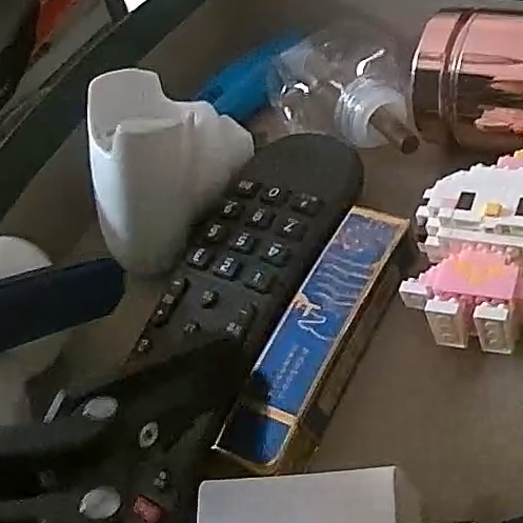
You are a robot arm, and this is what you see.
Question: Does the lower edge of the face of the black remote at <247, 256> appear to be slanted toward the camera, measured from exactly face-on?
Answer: yes

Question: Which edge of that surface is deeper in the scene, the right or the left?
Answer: left

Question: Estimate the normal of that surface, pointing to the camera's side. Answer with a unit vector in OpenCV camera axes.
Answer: [-0.39, -0.58, -0.72]

